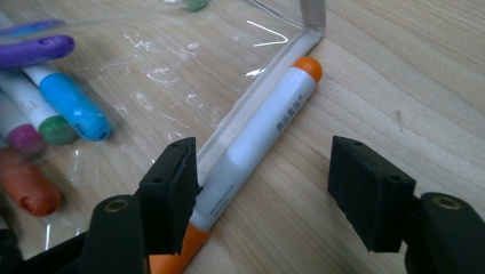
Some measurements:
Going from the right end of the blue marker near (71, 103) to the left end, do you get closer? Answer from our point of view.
No.
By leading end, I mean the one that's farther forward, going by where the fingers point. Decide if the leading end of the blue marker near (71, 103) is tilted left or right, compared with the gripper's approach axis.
Left.
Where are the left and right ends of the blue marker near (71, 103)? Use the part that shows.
(31, 62) and (106, 137)
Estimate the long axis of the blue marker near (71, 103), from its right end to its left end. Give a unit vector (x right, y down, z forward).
[-0.75, -0.63, 0.20]
